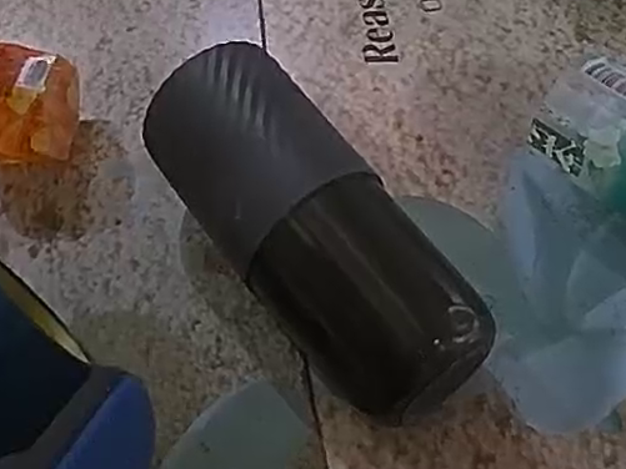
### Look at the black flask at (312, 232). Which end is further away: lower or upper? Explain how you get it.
Ends: lower (450, 395); upper (181, 64)
Axis, upper to lower (right, down, forward): (0.59, 0.72, -0.37)
Result: Upper

